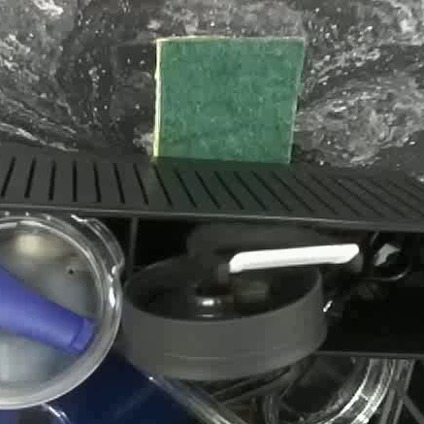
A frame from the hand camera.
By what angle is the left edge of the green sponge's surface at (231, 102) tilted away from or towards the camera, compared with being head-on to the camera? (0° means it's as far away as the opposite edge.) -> Towards by 11 degrees
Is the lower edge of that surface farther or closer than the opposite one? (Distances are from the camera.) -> Farther
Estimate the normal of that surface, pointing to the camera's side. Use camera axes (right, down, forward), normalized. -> [0.17, 0.30, -0.94]
